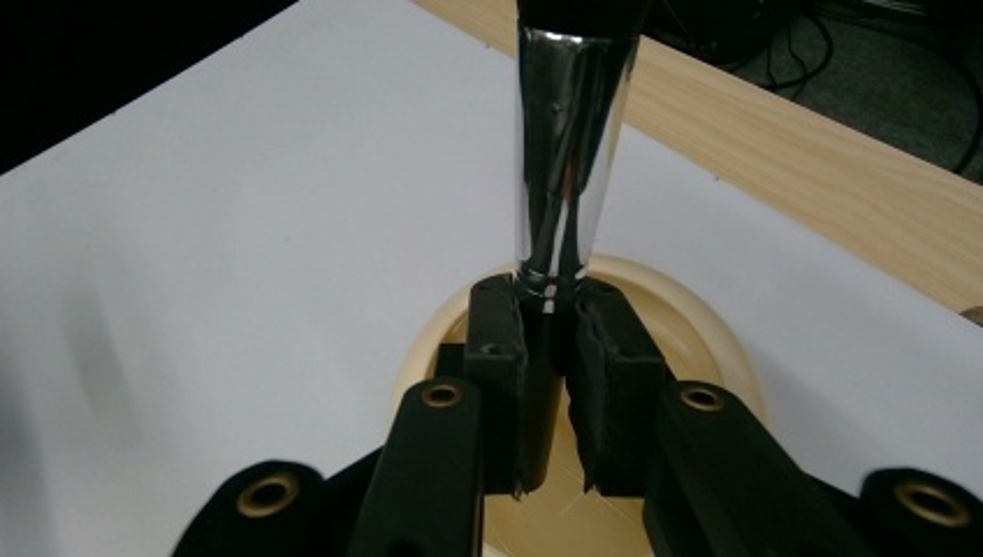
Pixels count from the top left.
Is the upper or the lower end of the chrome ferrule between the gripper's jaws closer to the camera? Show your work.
Ends: upper column 581, row 30; lower column 546, row 311
Axis, lower to upper (right, down, forward): x=0.02, y=-0.76, z=-0.65
Result: the upper end
